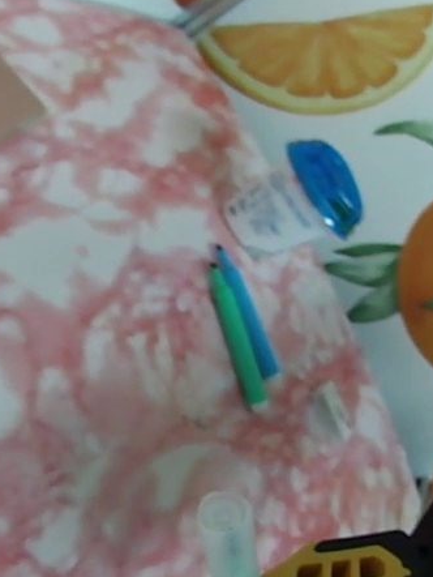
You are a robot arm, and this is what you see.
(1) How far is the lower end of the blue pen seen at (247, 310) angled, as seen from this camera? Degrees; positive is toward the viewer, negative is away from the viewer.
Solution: 7
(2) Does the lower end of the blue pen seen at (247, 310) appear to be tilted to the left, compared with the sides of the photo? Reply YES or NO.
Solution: NO
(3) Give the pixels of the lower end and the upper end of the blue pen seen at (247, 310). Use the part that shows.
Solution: (274, 376) and (219, 245)
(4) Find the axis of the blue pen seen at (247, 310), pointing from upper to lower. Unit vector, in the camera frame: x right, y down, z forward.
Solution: [0.38, 0.91, -0.18]
